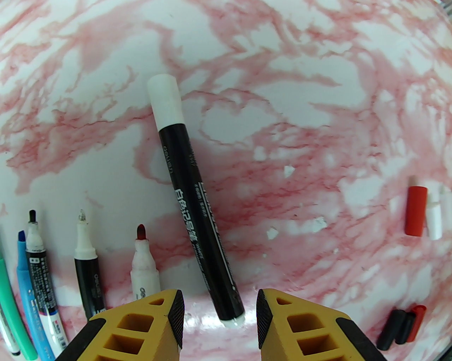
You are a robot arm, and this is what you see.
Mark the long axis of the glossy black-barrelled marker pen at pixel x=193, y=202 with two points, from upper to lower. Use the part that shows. x=157, y=75 and x=236, y=326
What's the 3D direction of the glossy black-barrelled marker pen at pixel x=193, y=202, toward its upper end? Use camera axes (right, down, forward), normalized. [-0.30, -0.95, 0.05]
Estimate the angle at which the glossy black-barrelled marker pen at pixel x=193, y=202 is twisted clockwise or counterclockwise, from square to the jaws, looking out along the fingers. Counterclockwise by 20°
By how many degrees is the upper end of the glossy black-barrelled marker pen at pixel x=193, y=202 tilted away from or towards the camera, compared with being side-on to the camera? 0°
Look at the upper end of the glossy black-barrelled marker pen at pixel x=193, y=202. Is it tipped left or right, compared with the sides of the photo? Left
